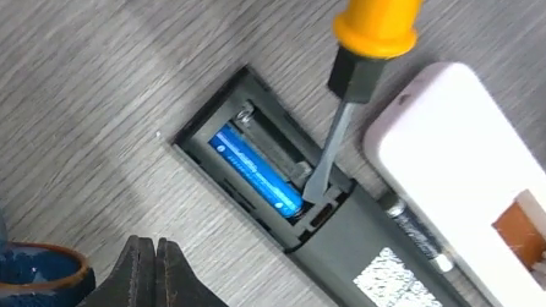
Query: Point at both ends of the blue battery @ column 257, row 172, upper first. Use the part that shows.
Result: column 217, row 132 and column 297, row 213
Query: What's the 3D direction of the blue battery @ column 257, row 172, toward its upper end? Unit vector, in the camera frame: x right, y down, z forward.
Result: (-0.65, -0.69, -0.31)
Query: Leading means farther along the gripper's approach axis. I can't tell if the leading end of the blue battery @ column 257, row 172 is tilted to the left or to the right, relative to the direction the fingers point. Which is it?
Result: To the left
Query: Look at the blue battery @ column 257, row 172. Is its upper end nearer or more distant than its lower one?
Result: Nearer
